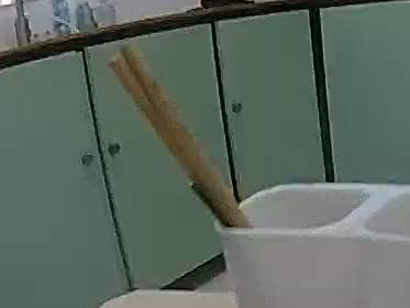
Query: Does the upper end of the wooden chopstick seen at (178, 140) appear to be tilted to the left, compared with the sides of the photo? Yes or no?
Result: Yes.
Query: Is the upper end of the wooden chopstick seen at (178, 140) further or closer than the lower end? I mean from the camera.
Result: Closer.
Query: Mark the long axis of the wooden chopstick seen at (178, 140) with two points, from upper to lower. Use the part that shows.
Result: (116, 50) and (242, 230)
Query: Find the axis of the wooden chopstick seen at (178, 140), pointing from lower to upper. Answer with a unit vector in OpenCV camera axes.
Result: (-0.57, -0.80, -0.19)
